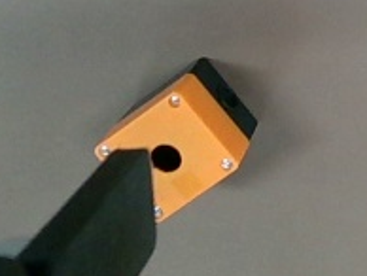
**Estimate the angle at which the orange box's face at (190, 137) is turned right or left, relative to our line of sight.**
left by 17 degrees

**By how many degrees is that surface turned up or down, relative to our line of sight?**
down by 24 degrees

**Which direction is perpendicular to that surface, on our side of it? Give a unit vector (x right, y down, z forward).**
[-0.28, 0.39, -0.88]

